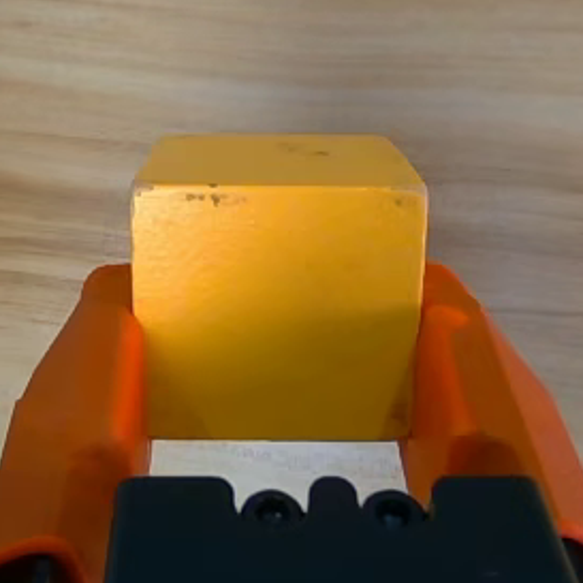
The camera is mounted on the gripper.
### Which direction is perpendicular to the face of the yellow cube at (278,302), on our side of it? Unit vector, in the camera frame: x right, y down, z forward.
x=0.04, y=0.33, z=-0.94

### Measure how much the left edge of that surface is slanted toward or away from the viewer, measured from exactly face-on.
Toward by 1 deg

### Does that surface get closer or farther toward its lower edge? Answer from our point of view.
Farther

